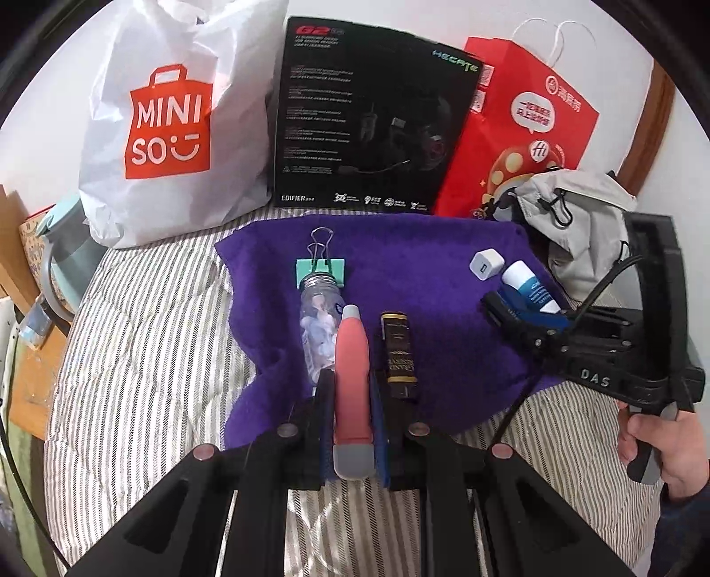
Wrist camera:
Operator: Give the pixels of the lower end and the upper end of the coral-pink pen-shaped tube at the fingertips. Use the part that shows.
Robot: (x=352, y=479) and (x=352, y=304)
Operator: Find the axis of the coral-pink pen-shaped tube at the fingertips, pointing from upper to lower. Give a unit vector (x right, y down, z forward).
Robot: (0.01, 0.83, -0.56)
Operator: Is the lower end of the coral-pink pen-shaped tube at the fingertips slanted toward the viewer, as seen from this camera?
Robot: yes
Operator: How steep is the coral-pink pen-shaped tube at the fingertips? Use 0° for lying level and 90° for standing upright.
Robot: 7°
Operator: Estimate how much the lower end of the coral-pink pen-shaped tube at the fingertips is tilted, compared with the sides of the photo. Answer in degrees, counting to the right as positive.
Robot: 0
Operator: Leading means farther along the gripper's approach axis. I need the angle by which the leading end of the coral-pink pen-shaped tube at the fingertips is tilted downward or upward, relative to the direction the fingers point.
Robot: 45° upward
